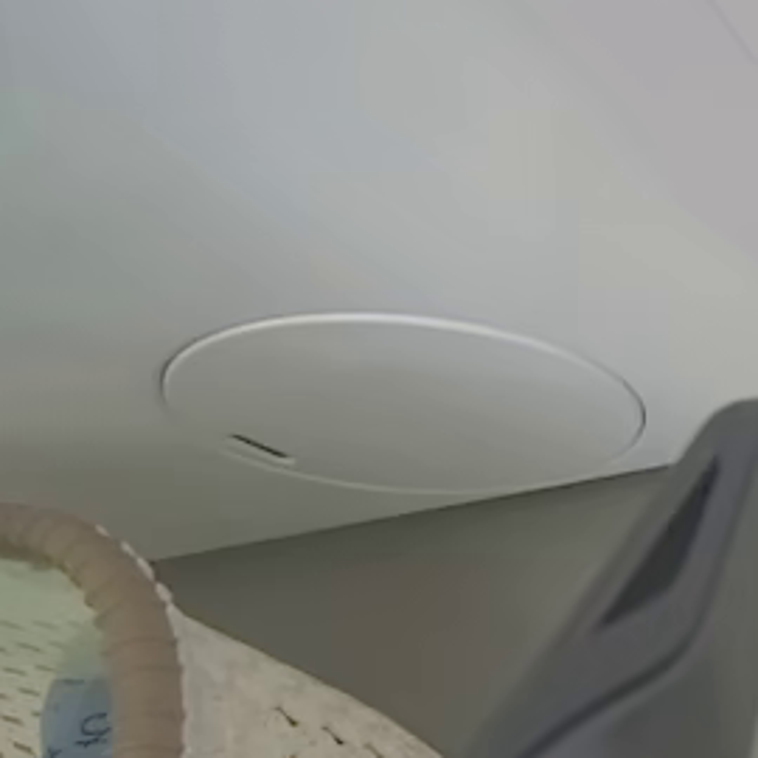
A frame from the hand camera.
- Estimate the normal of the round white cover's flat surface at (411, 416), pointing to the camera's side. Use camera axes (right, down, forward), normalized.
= [-0.13, 0.89, -0.44]
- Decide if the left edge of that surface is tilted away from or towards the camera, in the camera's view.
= away from the camera
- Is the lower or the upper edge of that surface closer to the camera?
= the upper edge
